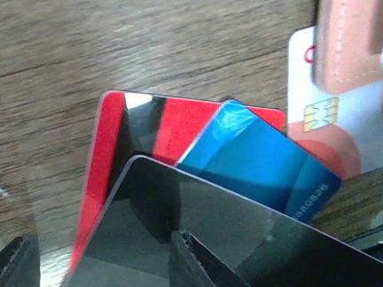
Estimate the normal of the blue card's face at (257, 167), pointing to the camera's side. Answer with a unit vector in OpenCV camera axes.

[0.43, 0.41, -0.80]

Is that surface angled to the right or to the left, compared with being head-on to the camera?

to the right

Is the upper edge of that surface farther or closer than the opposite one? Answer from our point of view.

closer

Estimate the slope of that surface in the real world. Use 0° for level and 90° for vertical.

1°

